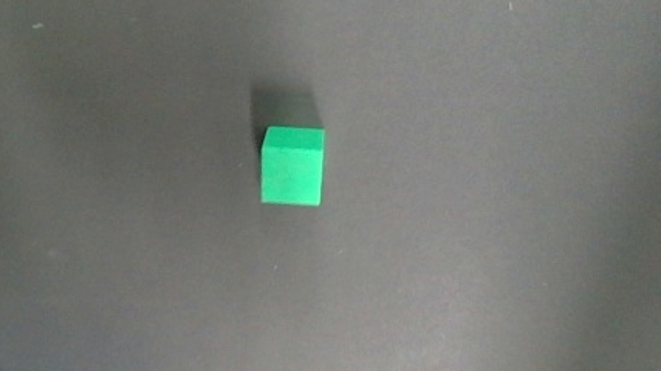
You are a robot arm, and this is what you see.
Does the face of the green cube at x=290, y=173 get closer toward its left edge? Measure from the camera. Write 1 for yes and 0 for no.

0

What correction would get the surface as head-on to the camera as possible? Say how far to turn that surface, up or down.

Turn it up by 23°.

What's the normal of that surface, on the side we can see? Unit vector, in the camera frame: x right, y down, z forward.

(-0.08, 0.40, -0.91)

